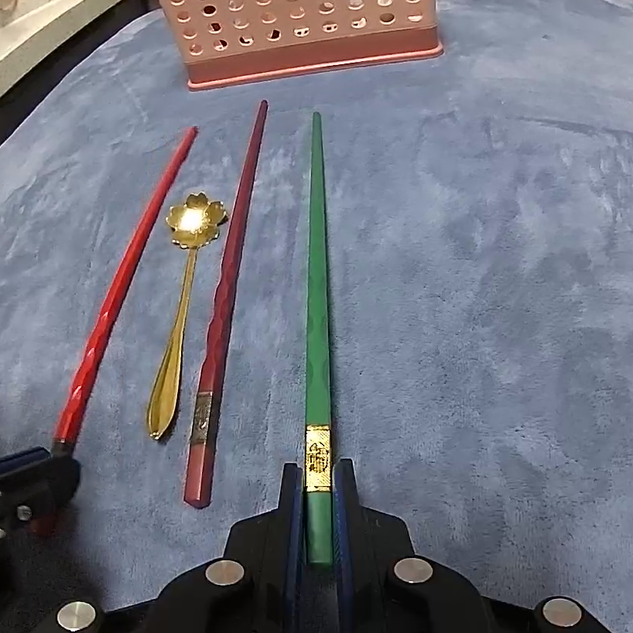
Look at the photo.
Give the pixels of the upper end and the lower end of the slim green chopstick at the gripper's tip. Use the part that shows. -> (318, 113) and (317, 567)
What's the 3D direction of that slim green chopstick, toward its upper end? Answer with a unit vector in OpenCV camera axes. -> x=0.00, y=-0.74, z=0.67
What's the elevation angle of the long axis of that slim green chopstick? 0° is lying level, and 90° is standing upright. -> 6 degrees
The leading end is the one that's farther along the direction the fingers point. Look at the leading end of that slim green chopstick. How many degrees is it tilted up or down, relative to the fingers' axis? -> 38 degrees up
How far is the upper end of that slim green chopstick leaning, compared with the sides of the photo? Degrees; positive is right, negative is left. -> 0
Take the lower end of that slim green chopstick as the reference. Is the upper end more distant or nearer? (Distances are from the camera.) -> more distant
